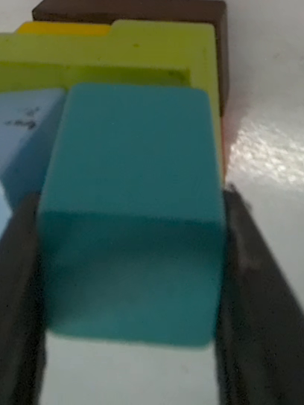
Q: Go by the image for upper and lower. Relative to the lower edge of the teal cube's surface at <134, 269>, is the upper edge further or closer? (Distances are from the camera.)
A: closer
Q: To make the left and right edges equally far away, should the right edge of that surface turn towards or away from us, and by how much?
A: turn it 4 deg away from us
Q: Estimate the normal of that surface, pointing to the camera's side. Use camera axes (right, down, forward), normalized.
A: (-0.02, 0.62, -0.78)
